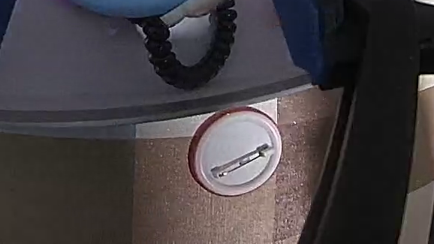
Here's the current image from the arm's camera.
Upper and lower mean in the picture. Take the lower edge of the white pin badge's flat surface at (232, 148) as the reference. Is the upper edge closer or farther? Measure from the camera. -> closer
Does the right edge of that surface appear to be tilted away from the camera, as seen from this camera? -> yep
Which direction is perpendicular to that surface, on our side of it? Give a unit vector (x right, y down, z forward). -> [0.44, 0.08, -0.89]
